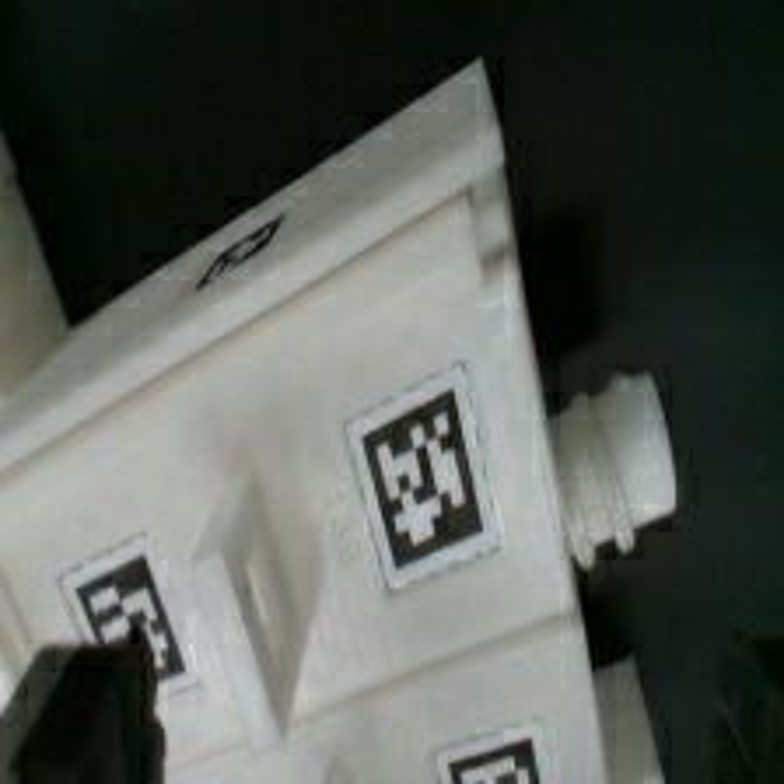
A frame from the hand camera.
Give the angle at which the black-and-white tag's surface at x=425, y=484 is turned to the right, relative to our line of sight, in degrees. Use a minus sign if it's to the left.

-2

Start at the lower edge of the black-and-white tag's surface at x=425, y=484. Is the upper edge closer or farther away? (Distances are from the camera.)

closer

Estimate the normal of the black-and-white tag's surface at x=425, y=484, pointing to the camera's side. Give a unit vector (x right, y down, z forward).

(-0.09, 0.45, -0.89)

